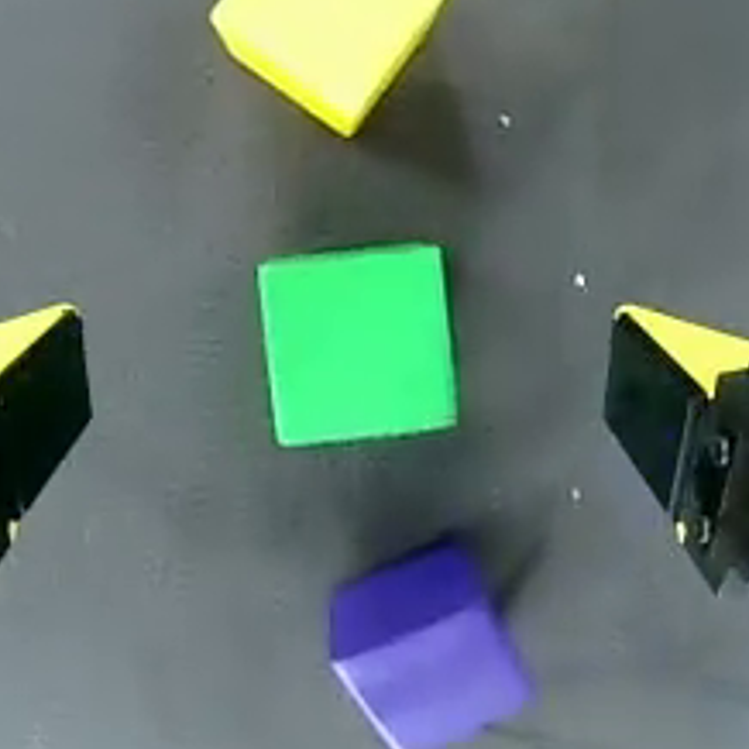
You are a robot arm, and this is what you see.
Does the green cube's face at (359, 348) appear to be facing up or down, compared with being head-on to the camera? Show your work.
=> Normal (right, down, forward): x=0.02, y=0.22, z=-0.98
Result: Down.
